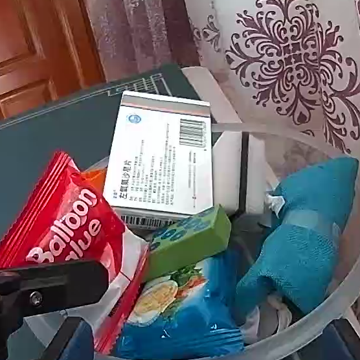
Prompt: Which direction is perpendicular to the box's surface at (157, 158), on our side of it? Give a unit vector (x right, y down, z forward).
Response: (0.16, -0.61, -0.78)

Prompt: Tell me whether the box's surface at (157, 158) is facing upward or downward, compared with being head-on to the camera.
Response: Up

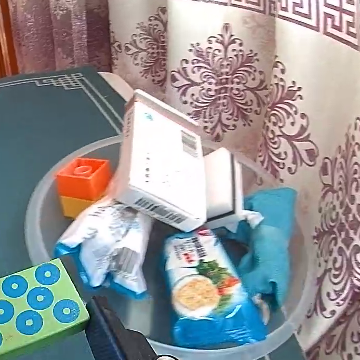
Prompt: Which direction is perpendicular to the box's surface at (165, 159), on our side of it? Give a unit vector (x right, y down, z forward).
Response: (0.60, -0.51, -0.62)

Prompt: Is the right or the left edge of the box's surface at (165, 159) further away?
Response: Right

